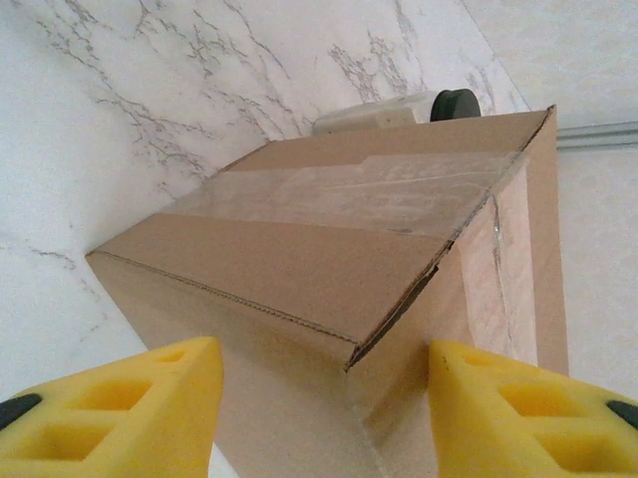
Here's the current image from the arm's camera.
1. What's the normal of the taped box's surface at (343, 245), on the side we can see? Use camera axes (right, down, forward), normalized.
(-0.33, -0.82, -0.47)
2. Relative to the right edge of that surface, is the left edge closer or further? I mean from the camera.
further
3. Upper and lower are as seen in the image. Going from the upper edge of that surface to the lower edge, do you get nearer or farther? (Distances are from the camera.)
nearer
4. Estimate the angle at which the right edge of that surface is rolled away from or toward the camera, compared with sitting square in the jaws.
toward the camera by 19 deg
